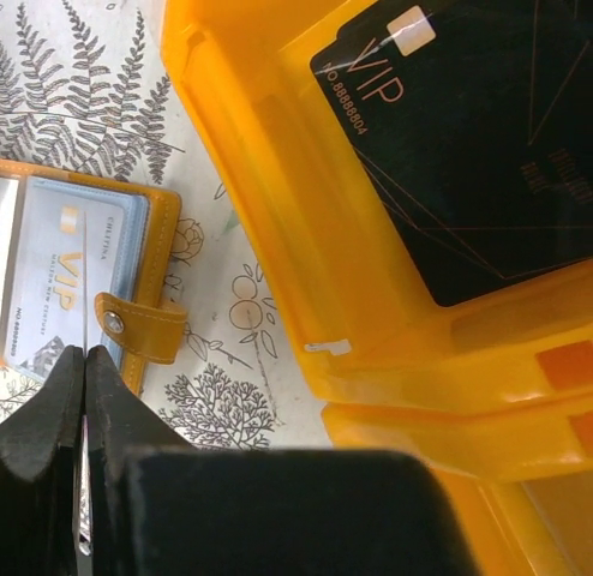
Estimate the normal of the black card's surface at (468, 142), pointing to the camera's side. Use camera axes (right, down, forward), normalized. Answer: [-0.27, 0.08, -0.96]
